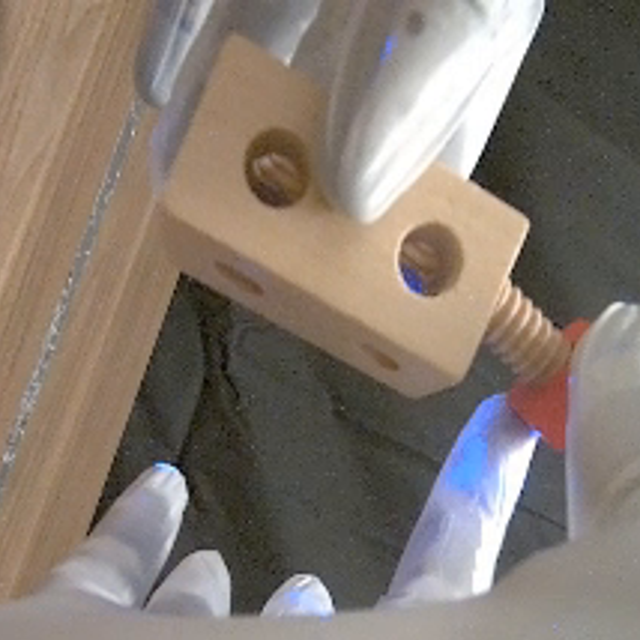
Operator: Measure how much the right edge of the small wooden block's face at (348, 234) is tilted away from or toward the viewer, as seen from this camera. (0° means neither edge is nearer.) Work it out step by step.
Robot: Normal (right, down, forward): x=0.16, y=-0.27, z=-0.95
Result: 12 degrees away.
